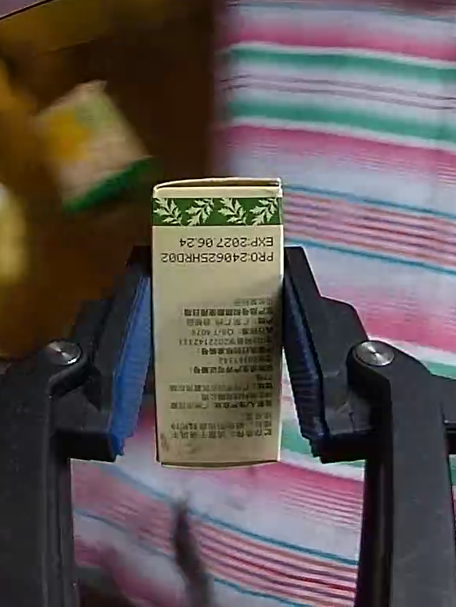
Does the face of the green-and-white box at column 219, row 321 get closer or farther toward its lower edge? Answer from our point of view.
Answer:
Farther.
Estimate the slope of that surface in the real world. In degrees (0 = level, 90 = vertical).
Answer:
32°.
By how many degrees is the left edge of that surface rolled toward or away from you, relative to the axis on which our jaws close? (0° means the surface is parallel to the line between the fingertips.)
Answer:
3° toward me.
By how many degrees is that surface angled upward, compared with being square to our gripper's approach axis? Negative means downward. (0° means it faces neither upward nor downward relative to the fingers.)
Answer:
27
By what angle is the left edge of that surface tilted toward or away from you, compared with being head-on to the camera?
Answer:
3° toward me.
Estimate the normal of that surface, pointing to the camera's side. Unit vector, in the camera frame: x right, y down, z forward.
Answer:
[0.08, 0.15, -0.99]
